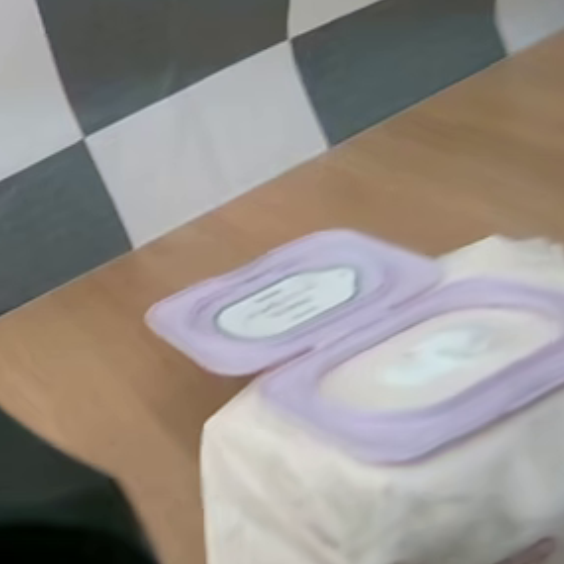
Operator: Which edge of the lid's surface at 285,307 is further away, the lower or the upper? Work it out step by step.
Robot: Normal (right, down, forward): [-0.14, -0.87, -0.46]
Result: The upper edge
